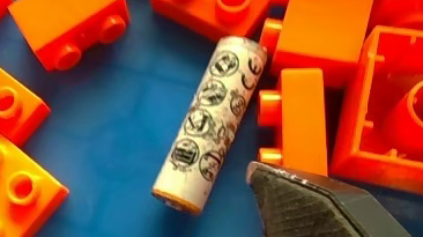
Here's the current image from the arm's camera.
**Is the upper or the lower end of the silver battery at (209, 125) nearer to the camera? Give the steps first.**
Ends: upper (246, 38); lower (174, 207)
Axis, lower to upper (right, down, forward): [0.34, -0.86, 0.37]
Result: lower

